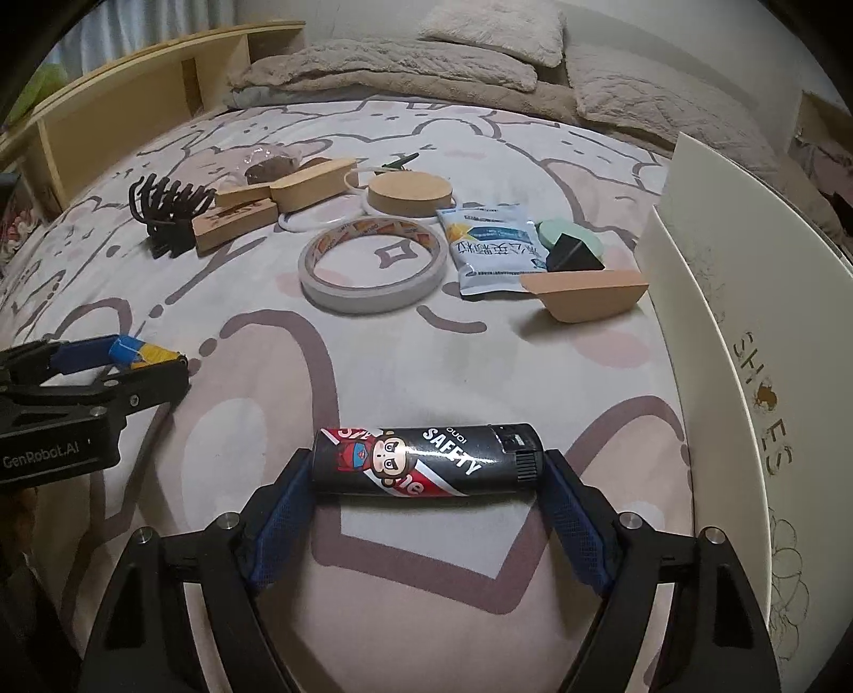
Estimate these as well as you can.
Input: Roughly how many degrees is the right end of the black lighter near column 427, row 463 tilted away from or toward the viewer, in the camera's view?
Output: away by 2 degrees
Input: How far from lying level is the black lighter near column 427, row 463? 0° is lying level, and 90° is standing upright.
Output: 0 degrees
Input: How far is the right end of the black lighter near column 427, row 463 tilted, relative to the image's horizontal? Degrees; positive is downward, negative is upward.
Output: -2
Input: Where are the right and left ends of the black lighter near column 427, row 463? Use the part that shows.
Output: column 544, row 455 and column 310, row 463
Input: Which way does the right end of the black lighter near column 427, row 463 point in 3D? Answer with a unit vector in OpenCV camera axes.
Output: [1.00, -0.02, 0.03]
